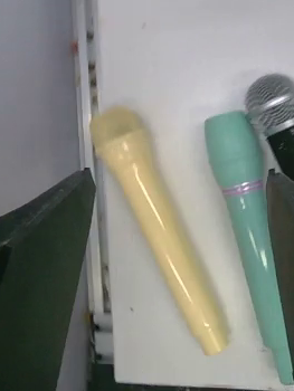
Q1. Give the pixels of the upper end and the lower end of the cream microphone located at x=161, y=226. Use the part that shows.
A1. x=108, y=110 and x=218, y=352

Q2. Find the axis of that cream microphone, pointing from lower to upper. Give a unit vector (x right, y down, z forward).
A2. x=-0.42, y=-0.91, z=-0.04

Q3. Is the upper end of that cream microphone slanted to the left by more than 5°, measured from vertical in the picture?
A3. Yes

